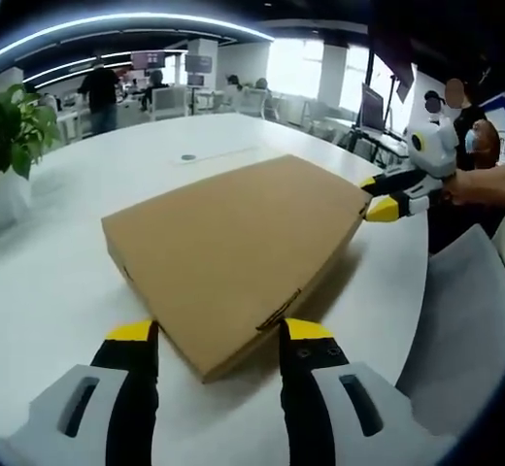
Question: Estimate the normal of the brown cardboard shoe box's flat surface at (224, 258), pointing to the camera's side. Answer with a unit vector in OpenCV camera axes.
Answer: (0.13, -0.73, -0.67)

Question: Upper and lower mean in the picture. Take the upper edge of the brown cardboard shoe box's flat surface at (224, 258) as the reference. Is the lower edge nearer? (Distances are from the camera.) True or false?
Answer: true

